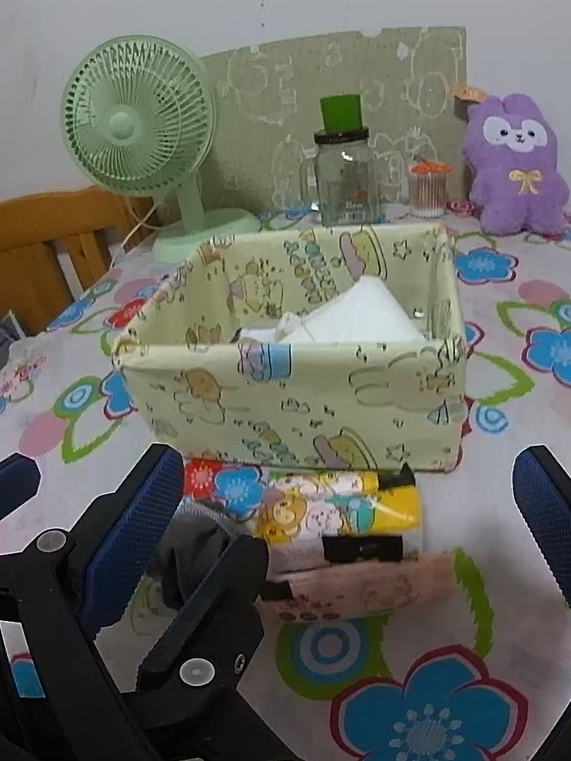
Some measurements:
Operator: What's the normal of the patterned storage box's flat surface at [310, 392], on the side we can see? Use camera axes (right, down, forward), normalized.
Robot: [-0.20, 0.67, -0.72]
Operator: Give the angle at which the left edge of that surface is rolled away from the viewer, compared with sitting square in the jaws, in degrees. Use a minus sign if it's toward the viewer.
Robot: 5
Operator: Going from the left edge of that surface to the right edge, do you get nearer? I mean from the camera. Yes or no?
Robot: yes
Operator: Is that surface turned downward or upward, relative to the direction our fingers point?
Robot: downward
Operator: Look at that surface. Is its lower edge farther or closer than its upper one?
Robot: farther
